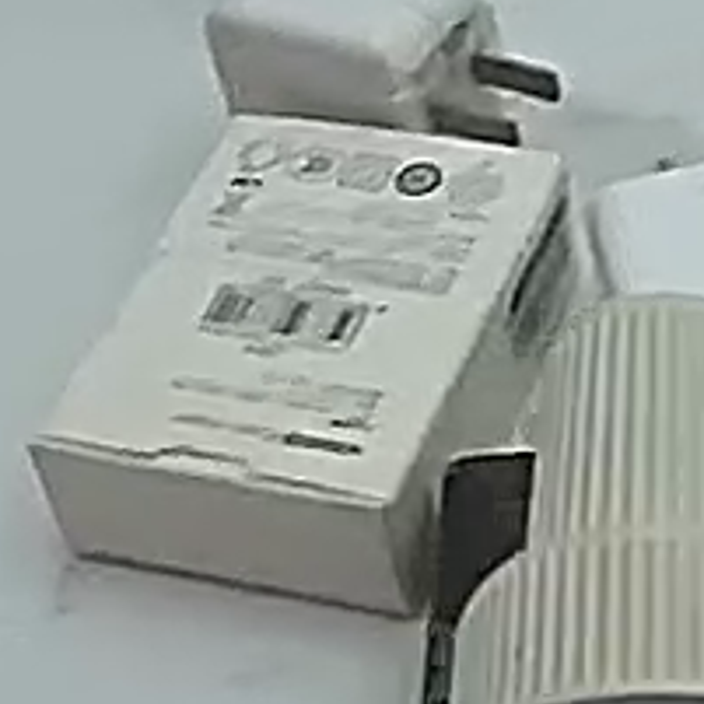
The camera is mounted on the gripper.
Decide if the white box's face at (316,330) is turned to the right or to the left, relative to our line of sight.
left
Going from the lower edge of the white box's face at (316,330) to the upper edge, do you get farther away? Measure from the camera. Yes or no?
yes
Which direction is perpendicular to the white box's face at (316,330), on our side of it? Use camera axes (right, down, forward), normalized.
(-0.17, -0.71, -0.68)
